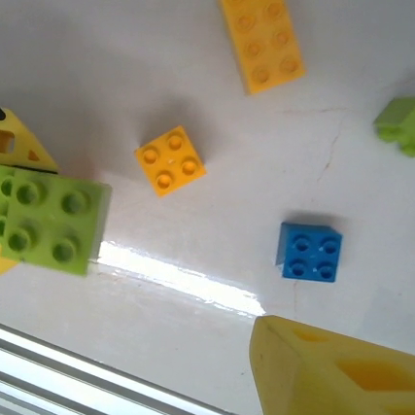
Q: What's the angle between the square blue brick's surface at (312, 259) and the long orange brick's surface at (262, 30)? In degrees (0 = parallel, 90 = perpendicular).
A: 2 degrees.
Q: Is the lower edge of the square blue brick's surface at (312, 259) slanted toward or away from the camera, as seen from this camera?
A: Away.
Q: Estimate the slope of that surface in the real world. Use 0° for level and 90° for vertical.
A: 3 degrees.
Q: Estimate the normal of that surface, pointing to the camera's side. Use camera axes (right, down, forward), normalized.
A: [0.03, 0.19, -0.98]
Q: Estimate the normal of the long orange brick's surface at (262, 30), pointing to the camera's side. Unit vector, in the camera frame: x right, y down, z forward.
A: [0.04, 0.22, -0.97]
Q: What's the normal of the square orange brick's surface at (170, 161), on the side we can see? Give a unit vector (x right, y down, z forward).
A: [0.05, 0.20, -0.98]
